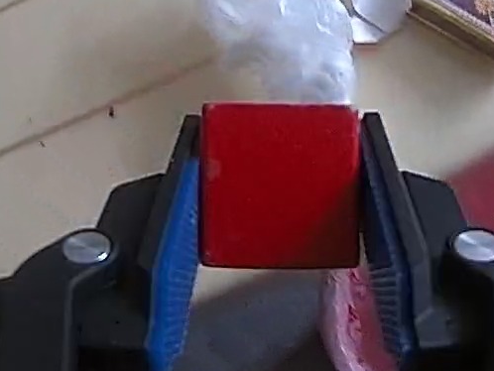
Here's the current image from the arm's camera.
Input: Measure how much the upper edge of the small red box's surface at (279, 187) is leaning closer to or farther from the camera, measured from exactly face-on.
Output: closer by 4°
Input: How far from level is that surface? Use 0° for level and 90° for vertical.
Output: 22°
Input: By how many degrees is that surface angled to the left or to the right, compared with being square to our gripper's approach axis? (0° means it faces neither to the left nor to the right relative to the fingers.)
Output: left by 4°
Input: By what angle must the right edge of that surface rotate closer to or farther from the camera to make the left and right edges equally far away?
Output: turn it farther from the camera by 3°
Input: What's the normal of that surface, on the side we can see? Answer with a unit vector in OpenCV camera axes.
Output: [-0.10, 0.06, -0.99]
